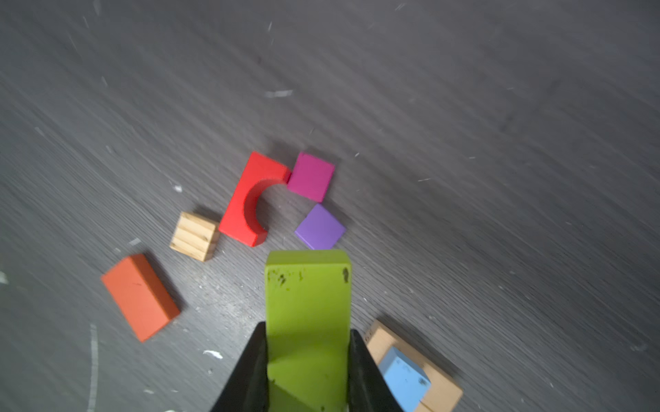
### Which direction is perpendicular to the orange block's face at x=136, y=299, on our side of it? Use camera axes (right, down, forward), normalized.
[-0.01, -0.04, -1.00]

